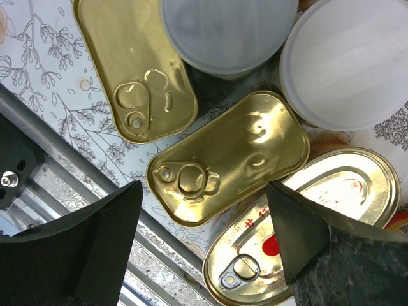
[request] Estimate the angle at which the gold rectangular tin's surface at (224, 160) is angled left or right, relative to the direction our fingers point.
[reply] Left by 4°
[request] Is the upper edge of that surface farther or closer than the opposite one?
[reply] Closer
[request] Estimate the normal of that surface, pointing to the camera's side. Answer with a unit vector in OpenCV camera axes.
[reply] (-0.07, 0.21, -0.97)
